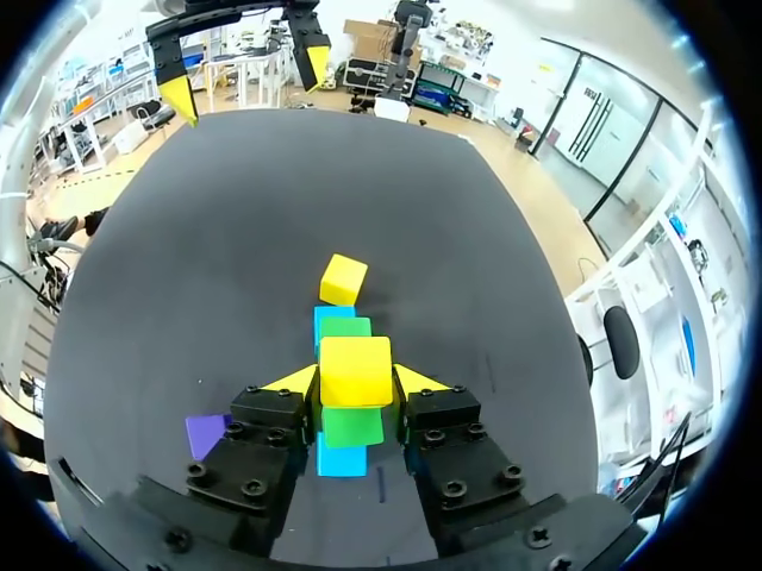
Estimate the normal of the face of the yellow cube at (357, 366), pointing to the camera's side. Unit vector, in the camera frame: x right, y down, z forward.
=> x=0.07, y=-0.65, z=-0.76
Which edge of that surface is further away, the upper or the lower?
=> Upper.
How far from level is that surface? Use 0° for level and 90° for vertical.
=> 13 degrees.
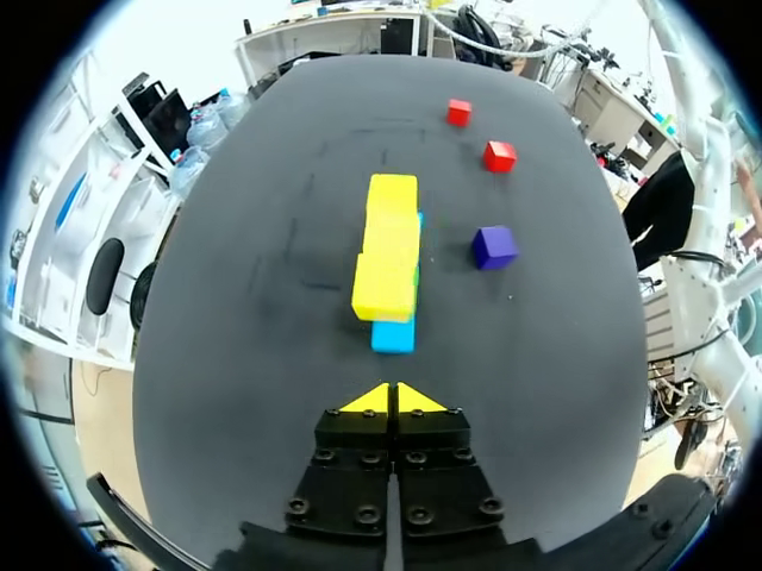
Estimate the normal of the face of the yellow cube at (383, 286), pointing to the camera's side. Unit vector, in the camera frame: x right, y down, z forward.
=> x=-0.01, y=-0.34, z=-0.94
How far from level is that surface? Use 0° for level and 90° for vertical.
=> 1 degree.
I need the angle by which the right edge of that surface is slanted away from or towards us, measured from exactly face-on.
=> 0 degrees.
